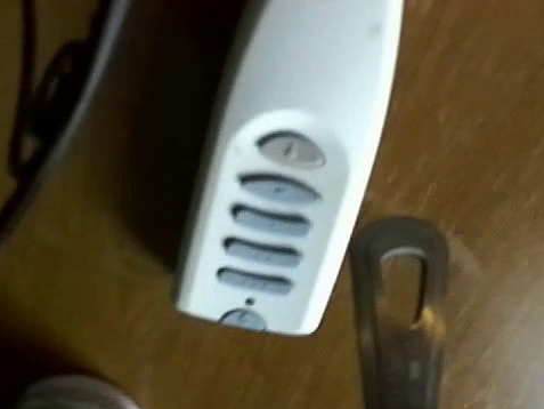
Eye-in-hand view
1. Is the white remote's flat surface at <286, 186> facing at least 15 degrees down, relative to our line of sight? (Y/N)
Y
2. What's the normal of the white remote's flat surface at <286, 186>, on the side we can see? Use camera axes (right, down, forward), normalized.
x=-0.04, y=0.49, z=-0.87
